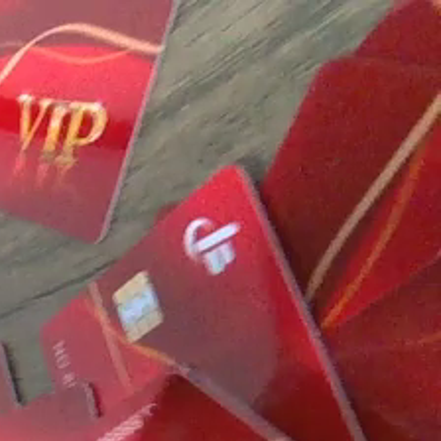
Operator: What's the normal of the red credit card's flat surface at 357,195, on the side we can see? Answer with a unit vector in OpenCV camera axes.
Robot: (-0.64, -0.17, -0.75)
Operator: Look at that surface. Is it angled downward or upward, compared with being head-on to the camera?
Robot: Up.
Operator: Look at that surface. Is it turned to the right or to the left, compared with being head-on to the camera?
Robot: Left.
